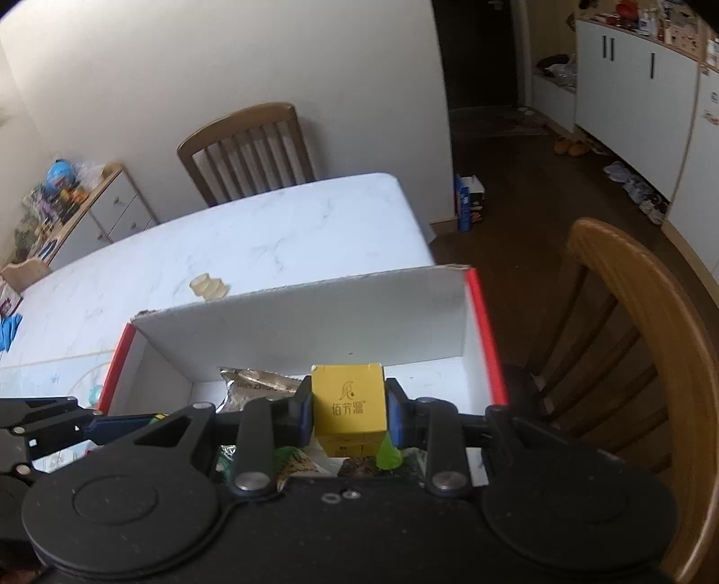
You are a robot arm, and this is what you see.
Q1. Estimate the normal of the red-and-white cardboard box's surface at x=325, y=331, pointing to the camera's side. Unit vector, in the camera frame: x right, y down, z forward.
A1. (0.00, 0.70, -0.71)

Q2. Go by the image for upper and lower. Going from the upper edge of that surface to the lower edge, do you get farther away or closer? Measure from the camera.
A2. farther away

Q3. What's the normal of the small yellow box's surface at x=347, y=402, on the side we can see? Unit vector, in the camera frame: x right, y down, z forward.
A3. (-0.01, -0.53, -0.85)

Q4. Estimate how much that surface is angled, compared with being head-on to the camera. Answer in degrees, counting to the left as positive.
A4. 3

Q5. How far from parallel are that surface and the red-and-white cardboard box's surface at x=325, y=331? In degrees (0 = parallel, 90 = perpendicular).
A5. 76 deg

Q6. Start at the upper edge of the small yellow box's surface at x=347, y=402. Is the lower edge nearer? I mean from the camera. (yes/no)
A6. yes

